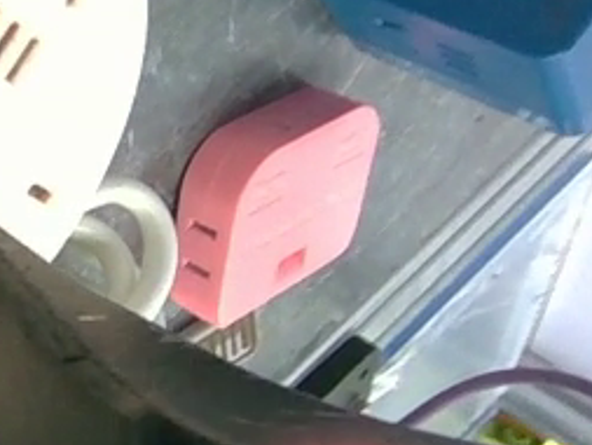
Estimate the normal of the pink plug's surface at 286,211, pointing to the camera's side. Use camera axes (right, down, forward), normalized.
[0.82, 0.43, -0.38]
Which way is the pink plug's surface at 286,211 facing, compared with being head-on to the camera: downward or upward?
Down.
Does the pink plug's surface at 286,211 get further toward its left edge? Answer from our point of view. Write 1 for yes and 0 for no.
0
